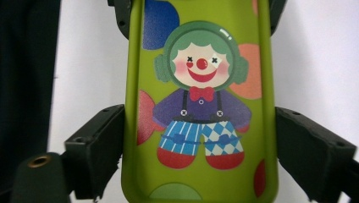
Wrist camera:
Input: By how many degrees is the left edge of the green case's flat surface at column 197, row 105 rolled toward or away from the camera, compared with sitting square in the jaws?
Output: 0°
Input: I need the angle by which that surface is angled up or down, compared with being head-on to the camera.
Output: Up by 6°
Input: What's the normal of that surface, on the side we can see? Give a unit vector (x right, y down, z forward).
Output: [0.00, -0.13, -0.99]
